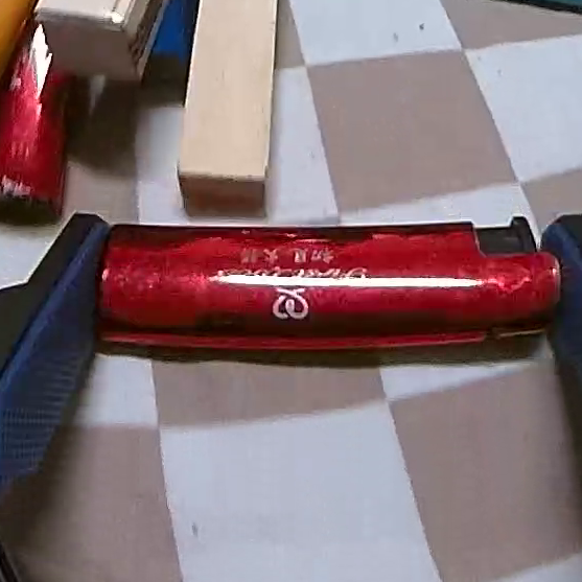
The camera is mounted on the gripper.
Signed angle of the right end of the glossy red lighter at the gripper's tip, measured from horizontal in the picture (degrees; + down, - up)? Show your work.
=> Ends: right (559,273); left (99,286)
Result: -2
